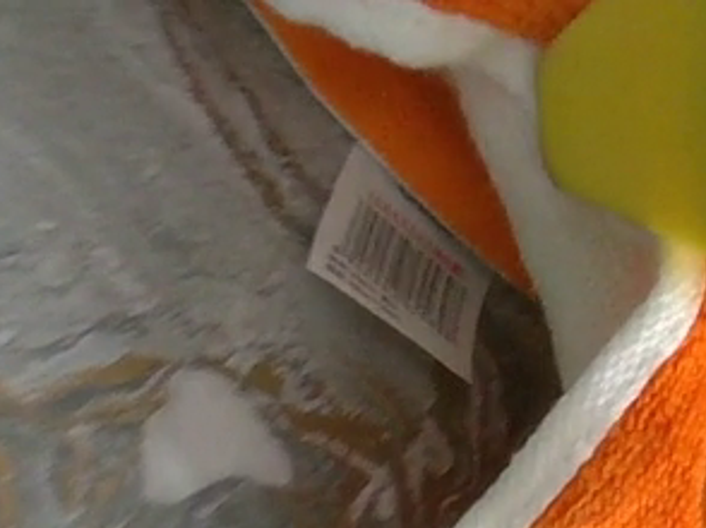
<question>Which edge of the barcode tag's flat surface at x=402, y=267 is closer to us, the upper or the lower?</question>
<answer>Lower</answer>
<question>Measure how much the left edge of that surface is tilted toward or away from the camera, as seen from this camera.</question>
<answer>Toward by 34 degrees</answer>
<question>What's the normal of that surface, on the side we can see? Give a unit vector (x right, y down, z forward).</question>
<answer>x=0.49, y=-0.25, z=-0.83</answer>
